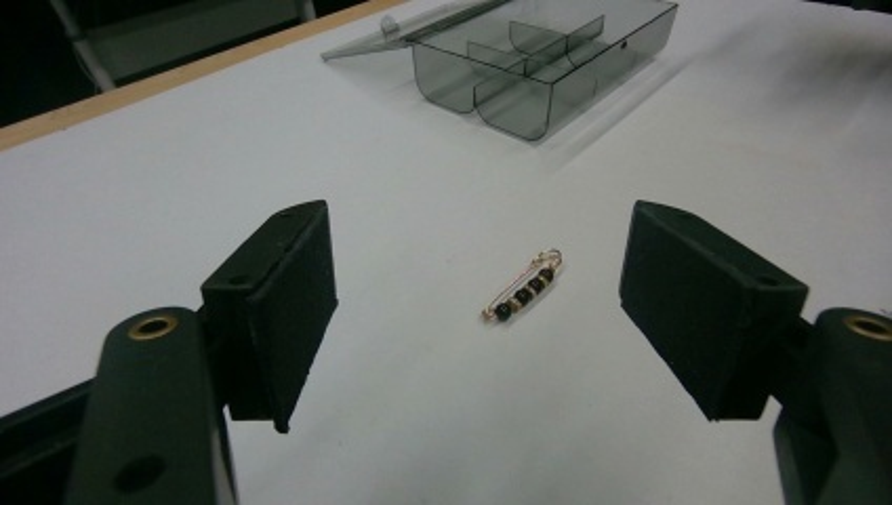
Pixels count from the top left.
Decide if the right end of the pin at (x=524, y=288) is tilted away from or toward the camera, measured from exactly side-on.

Away

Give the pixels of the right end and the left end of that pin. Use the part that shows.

(x=559, y=252) and (x=488, y=322)

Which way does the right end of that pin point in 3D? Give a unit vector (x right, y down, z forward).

[0.67, -0.53, 0.52]

